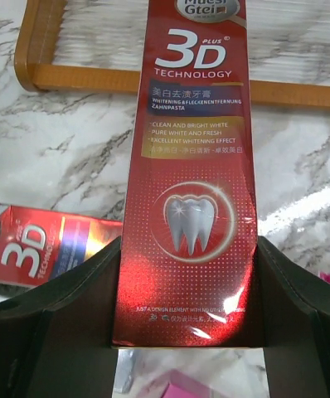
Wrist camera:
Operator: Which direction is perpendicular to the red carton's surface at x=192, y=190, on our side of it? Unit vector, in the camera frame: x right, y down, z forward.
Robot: (-0.04, -0.40, -0.92)
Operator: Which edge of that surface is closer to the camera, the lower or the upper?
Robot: The lower edge.
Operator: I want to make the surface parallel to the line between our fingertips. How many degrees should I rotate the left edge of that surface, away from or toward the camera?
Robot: Turn it 5° away from the camera.
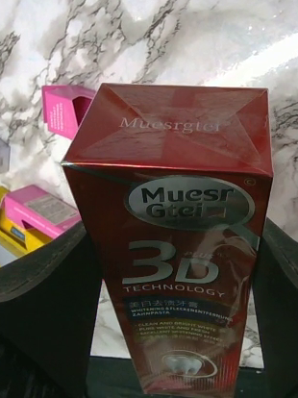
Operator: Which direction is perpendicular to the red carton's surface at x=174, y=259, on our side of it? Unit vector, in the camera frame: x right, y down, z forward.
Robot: (-0.16, 0.73, -0.66)
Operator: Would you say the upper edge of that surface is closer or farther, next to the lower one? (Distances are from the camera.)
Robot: Closer.
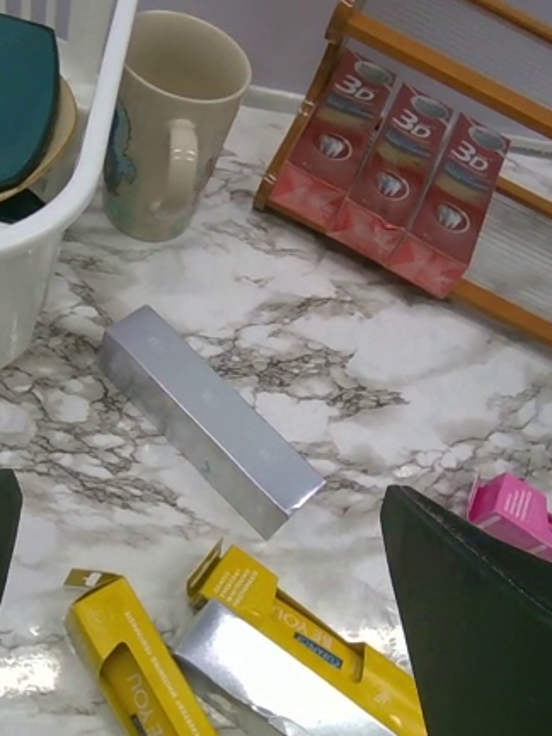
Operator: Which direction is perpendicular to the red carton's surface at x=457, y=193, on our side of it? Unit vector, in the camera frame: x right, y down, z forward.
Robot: (0.32, -0.52, -0.80)
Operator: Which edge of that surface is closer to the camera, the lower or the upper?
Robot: The lower edge.
